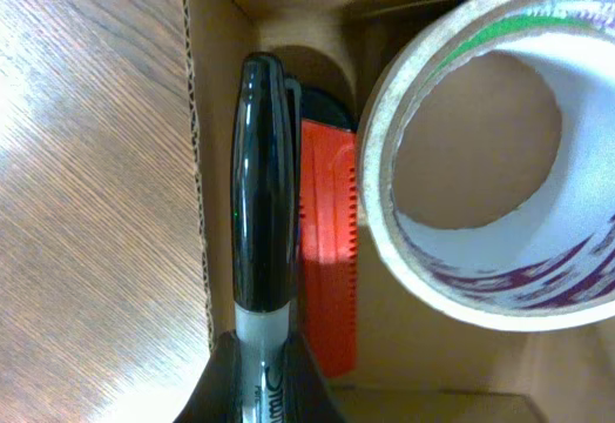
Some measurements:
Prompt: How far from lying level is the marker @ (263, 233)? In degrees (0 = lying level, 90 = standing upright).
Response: 10°

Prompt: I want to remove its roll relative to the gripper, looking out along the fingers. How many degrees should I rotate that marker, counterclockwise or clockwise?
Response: 0°

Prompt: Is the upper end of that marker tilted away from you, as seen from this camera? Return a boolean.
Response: false

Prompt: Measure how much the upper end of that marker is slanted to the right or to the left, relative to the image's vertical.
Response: 0°

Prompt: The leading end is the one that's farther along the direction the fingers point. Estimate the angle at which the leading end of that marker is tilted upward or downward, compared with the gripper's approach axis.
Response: 74° upward

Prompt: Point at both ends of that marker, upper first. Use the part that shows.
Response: (265, 54) and (262, 422)

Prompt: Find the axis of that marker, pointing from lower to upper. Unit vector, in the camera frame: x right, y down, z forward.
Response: x=0.02, y=-0.99, z=-0.16

